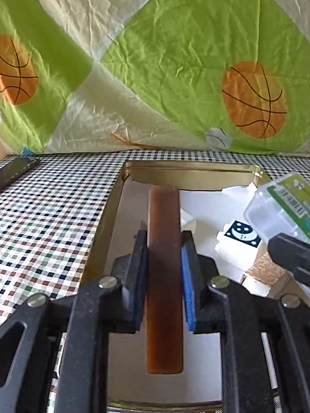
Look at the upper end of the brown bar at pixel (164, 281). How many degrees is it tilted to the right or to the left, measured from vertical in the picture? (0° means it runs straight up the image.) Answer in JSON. {"direction": "right", "degrees": 1}
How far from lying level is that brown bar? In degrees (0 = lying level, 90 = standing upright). 32°.
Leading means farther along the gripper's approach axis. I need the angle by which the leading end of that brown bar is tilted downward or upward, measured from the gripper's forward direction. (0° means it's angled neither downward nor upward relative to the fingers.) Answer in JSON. {"direction": "up", "degrees": 43}
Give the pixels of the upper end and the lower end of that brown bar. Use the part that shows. (166, 186) and (162, 373)
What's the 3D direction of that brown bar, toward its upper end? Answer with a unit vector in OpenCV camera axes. x=0.04, y=-0.91, z=0.42
